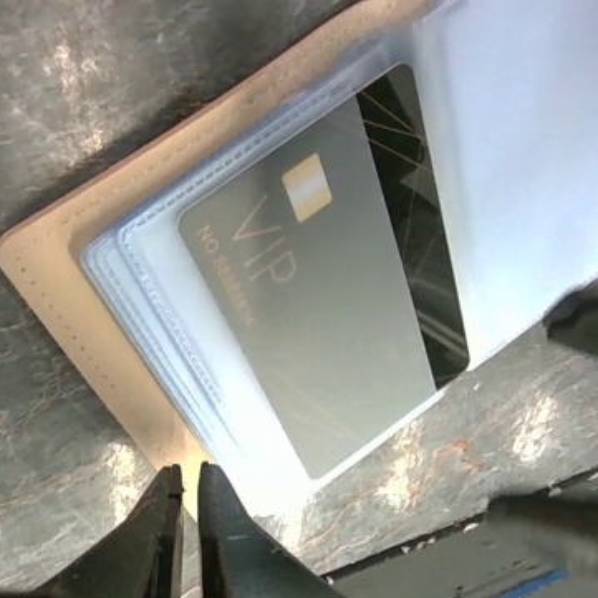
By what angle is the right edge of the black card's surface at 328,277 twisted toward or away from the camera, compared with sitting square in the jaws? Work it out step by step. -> Normal (right, down, forward): x=0.53, y=0.38, z=-0.75
Line between the fingertips: x=0.99, y=0.01, z=0.16
Result: 24° away
